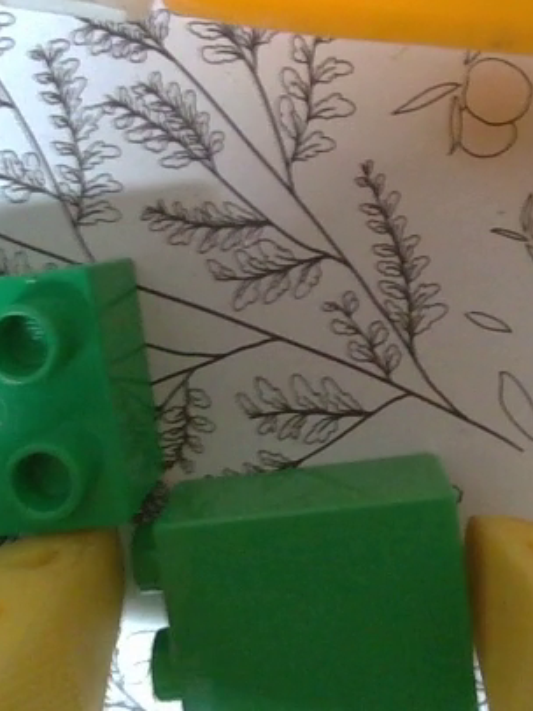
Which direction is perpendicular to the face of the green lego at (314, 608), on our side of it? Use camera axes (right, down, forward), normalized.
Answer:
(-0.07, 0.14, -0.99)
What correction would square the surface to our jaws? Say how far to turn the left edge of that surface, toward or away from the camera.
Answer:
Turn it toward the camera by 3°
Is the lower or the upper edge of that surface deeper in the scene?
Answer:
The lower edge
